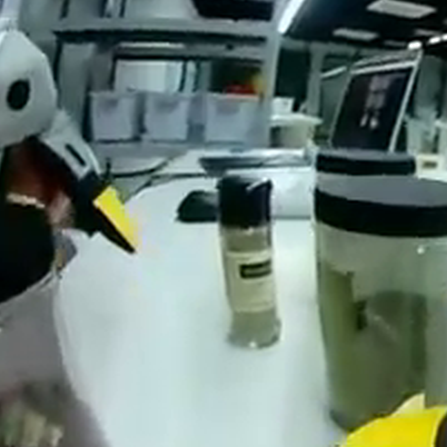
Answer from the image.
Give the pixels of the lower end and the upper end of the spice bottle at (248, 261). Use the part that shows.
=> (260, 346) and (243, 176)
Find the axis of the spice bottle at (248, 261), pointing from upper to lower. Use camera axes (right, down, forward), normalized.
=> x=0.06, y=0.99, z=0.15
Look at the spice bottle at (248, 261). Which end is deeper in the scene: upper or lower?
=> the lower end
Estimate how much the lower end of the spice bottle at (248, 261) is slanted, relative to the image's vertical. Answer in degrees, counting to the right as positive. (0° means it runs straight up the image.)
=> 6
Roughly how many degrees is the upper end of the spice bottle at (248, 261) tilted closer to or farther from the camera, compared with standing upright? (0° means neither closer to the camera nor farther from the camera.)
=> farther from the camera by 5 degrees
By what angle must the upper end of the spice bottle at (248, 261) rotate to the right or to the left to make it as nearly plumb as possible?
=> turn it to the right by 1 degree
